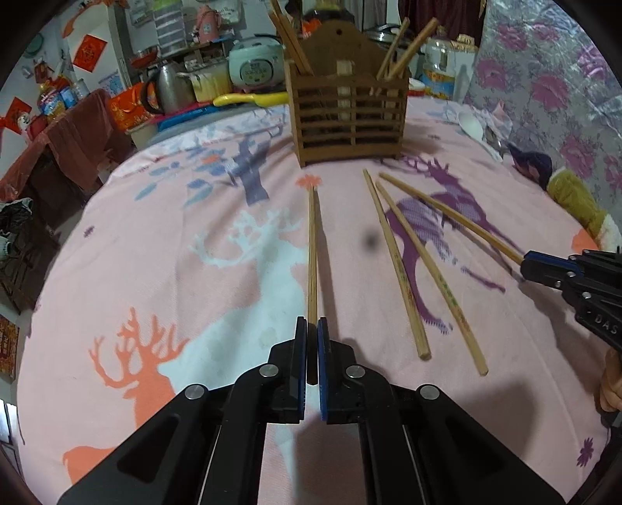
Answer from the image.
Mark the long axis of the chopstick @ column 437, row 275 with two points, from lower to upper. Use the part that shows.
column 485, row 375 and column 375, row 182
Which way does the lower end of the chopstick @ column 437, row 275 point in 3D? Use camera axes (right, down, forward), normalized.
(0.20, 0.73, -0.66)
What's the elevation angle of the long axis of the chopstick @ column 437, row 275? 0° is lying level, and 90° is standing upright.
1°
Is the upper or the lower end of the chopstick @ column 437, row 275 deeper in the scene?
upper
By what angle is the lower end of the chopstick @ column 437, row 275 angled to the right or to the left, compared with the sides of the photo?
30° right
